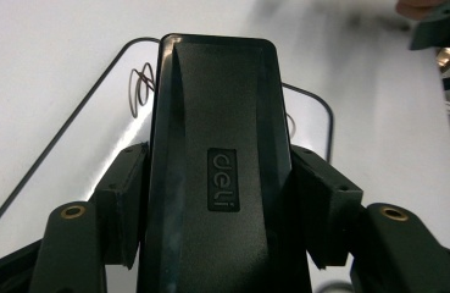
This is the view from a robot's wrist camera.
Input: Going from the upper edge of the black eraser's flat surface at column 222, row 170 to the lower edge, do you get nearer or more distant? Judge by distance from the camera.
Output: Nearer.
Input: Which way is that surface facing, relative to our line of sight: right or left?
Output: Right.
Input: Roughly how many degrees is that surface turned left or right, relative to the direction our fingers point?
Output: Right by 6°.
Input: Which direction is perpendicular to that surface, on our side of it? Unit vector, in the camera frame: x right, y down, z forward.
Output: (0.19, -0.39, -0.90)
